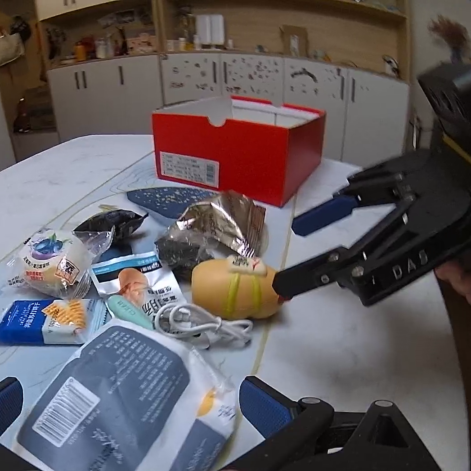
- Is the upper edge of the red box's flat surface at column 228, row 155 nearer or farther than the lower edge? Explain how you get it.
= Normal (right, down, forward): x=-0.43, y=0.42, z=-0.80
Result: Nearer
